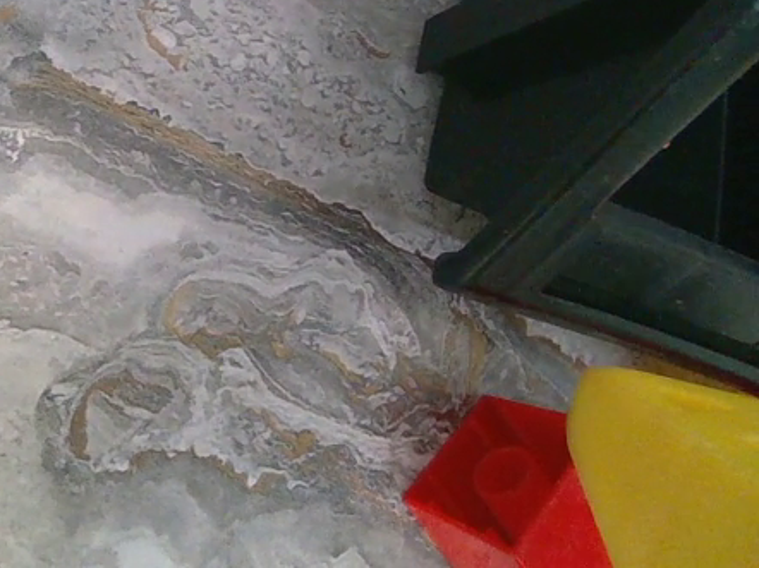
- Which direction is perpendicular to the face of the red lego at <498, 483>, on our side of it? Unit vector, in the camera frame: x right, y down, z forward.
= x=-0.55, y=-0.75, z=-0.36
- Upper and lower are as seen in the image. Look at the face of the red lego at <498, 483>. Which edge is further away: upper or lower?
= upper
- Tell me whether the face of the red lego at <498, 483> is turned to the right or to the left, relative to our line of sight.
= left
